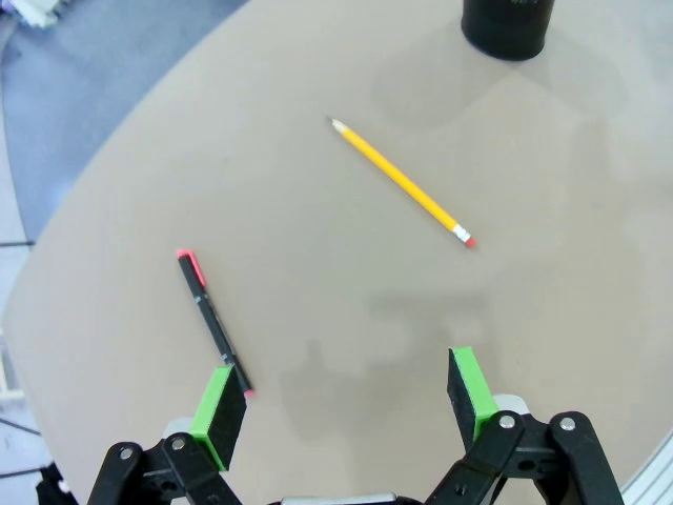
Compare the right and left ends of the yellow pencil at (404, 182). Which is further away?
The left end
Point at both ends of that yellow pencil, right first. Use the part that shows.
(473, 246) and (331, 120)
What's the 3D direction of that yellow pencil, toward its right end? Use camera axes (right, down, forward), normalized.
x=0.66, y=0.69, z=-0.30
